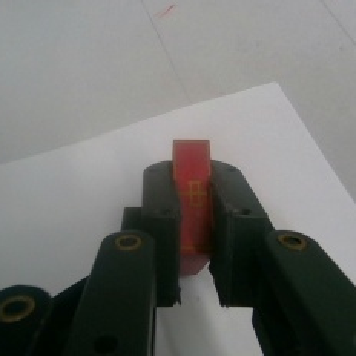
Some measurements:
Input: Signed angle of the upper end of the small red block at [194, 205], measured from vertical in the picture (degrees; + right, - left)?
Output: -4
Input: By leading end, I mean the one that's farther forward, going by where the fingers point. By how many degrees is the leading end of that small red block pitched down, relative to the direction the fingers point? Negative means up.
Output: -47
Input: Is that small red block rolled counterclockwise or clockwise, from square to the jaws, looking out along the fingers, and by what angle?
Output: Counterclockwise by 2°
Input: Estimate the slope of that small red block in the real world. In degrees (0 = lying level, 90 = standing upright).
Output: 1°
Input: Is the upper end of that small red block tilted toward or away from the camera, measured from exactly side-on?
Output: Away from the camera
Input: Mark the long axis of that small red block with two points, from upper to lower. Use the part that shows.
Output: [189, 139] and [199, 273]
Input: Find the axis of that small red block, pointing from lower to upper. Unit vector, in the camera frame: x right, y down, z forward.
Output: [-0.05, -0.91, 0.40]
